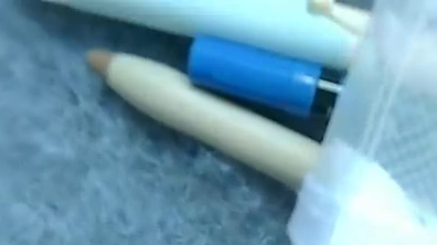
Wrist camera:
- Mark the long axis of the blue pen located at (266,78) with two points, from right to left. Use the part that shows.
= (338,99) and (188,57)
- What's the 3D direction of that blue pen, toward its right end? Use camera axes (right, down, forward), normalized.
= x=0.92, y=0.23, z=-0.31
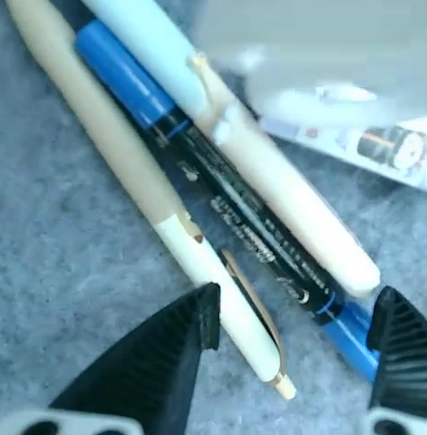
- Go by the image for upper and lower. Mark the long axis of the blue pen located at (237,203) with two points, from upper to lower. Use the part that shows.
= (81,29) and (386,368)
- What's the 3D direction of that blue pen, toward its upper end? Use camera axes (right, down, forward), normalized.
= x=-0.66, y=-0.71, z=-0.25
